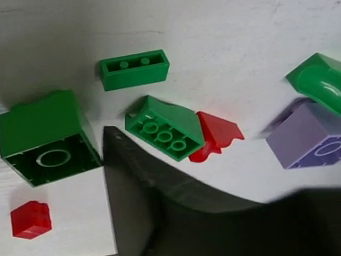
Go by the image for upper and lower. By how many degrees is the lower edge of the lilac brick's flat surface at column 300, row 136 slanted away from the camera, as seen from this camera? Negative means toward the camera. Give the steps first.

Normal (right, down, forward): [-0.86, 0.02, -0.51]
Result: 3

